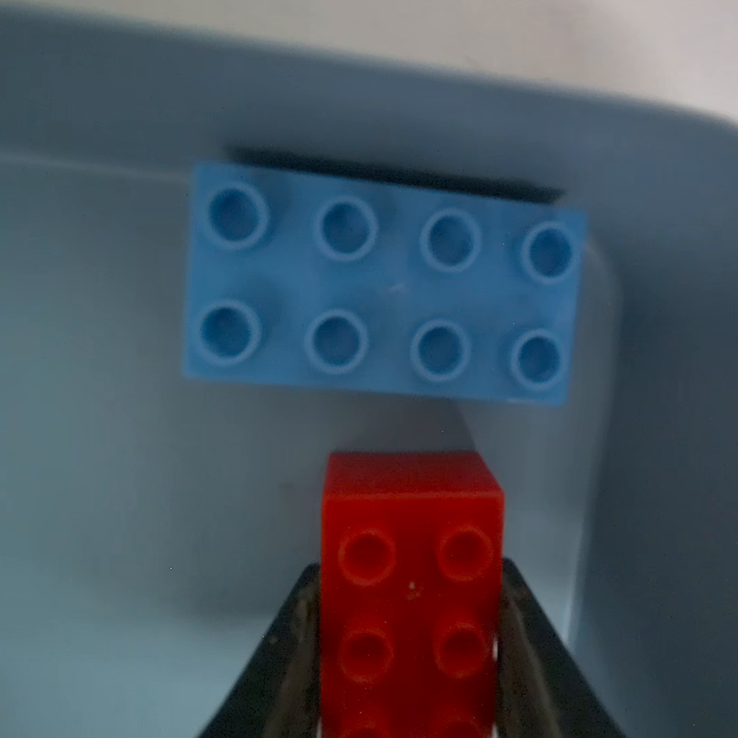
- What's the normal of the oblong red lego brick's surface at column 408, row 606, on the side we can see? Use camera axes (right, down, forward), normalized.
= [-0.01, 0.14, -0.99]
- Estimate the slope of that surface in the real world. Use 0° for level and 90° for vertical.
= 5°
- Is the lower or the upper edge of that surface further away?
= Lower
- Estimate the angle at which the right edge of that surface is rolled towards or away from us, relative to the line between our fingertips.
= 5° away
